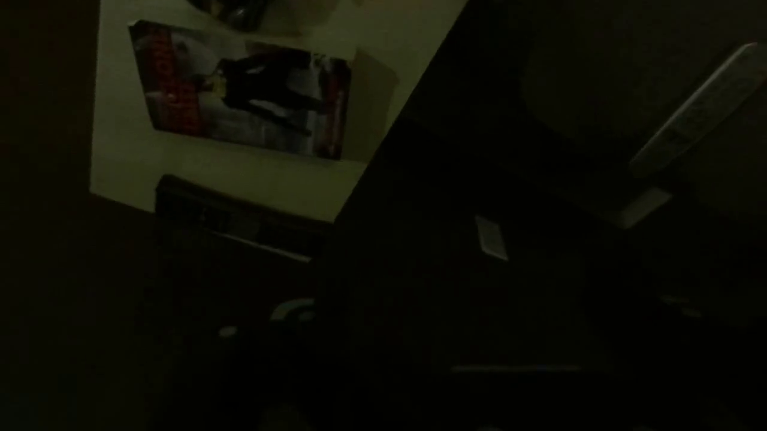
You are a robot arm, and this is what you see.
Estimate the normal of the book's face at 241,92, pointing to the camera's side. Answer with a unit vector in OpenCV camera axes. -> [0.00, 0.71, -0.70]
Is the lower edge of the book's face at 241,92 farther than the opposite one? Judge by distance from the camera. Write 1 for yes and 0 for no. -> 1
